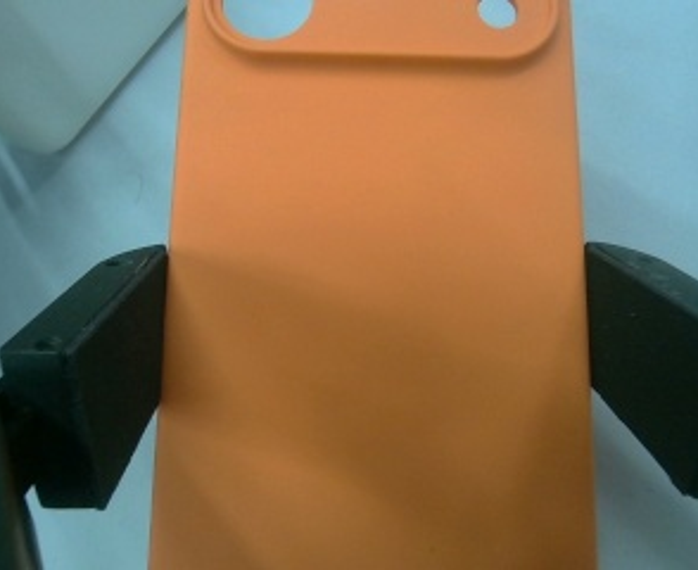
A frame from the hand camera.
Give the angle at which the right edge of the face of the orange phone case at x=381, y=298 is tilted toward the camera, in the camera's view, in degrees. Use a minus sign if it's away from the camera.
-4
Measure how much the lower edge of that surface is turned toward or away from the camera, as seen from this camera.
toward by 3 degrees
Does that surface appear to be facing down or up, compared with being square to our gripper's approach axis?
up
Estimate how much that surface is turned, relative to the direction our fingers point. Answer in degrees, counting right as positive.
-1
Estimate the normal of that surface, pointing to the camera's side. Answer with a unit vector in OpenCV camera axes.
[0.01, -0.08, -1.00]
